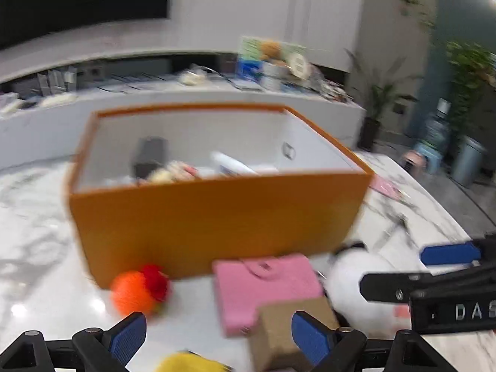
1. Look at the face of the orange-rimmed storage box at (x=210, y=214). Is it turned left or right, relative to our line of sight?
right
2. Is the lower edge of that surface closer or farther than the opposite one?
farther
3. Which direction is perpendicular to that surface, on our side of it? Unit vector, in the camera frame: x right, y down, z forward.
(0.34, 0.52, -0.78)
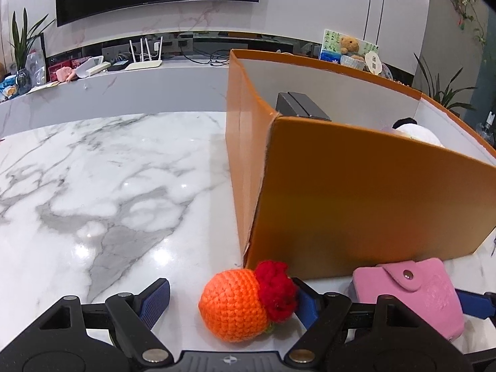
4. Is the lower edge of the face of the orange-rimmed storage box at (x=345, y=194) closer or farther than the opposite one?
farther
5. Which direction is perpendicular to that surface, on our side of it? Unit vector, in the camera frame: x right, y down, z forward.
(0.11, 0.61, -0.79)
